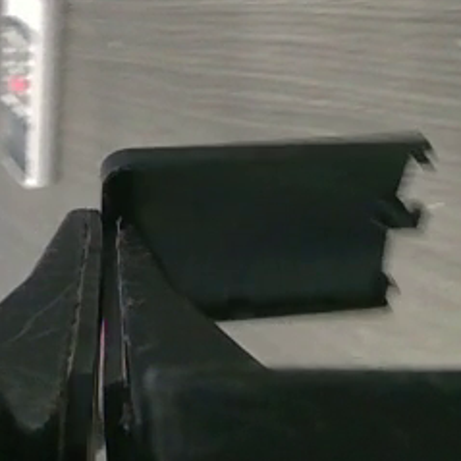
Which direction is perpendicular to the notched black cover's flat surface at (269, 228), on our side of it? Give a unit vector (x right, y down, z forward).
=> x=0.15, y=0.53, z=-0.84
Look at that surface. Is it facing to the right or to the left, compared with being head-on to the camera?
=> right
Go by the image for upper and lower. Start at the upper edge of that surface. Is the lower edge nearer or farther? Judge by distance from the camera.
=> farther
